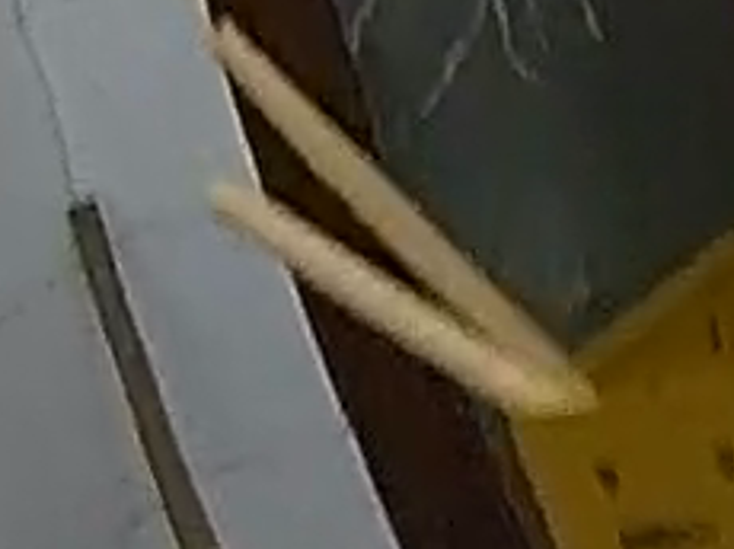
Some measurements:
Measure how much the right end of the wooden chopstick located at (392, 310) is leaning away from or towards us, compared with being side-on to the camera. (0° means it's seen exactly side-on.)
Away by 5 degrees.
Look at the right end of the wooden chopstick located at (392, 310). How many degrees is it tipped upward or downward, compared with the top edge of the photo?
Down by 32 degrees.
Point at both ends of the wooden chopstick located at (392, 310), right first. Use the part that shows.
(579, 426) and (209, 191)
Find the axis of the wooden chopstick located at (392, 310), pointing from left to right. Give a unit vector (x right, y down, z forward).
x=0.85, y=0.52, z=0.07
